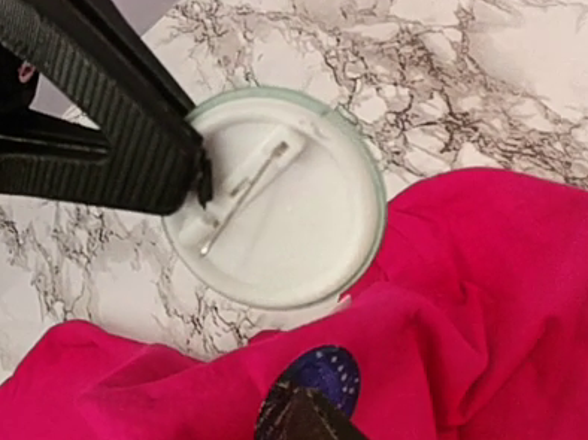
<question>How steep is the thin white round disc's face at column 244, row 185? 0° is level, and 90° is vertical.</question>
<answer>56°</answer>
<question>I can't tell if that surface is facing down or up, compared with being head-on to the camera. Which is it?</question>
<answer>down</answer>
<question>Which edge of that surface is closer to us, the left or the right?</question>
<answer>the right edge</answer>
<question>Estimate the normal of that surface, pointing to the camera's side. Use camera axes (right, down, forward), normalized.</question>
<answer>x=-0.19, y=0.47, z=-0.86</answer>
